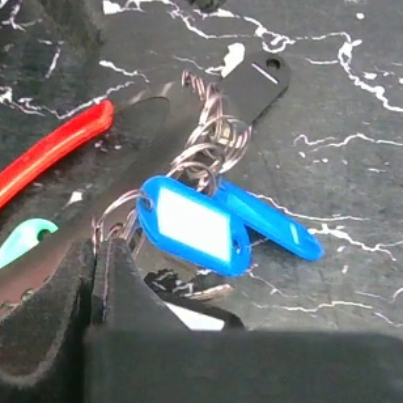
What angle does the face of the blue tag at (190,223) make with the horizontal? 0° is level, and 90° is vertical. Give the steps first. Normal (right, down, forward): [0.65, -0.22, -0.72]
Up: [0.02, -0.35, -0.94]
Result: 40°
